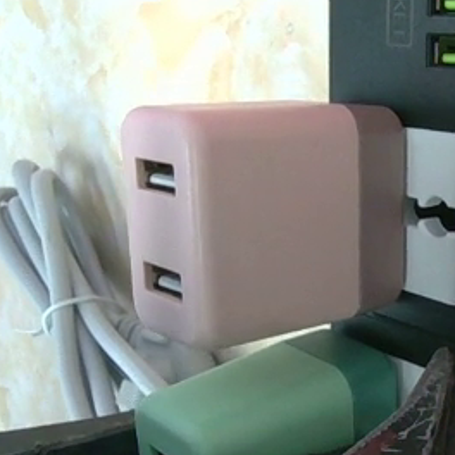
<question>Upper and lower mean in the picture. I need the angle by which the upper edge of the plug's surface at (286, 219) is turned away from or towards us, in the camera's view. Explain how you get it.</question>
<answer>Normal (right, down, forward): (0.41, 0.16, -0.90)
Result: towards us by 10 degrees</answer>
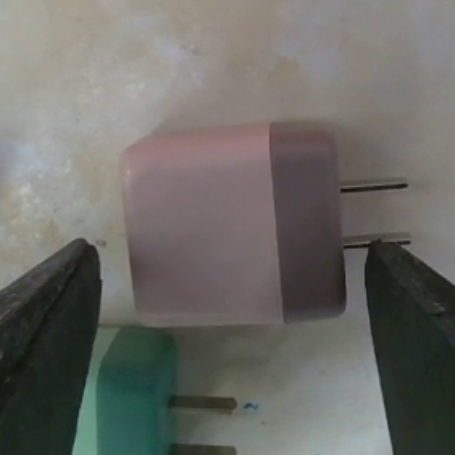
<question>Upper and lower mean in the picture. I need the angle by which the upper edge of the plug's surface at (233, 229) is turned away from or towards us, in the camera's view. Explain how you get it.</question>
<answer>Normal (right, down, forward): (-0.12, 0.25, -0.96)
Result: towards us by 15 degrees</answer>
